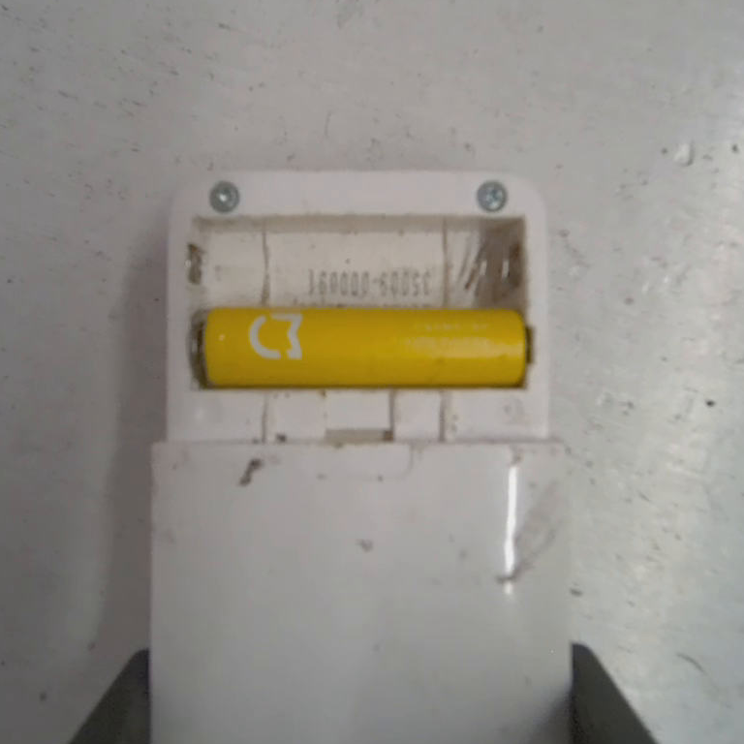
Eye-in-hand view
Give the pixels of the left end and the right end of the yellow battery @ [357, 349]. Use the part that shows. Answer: [193, 347] and [527, 352]
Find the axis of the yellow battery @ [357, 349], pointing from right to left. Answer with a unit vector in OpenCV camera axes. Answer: [-1.00, -0.01, -0.02]
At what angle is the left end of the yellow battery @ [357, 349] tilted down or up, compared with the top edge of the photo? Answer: 1 degree up.
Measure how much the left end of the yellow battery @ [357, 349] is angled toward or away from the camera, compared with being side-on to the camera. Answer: 0 degrees.
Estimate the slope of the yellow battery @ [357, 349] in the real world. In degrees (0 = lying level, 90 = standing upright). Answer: 2 degrees.
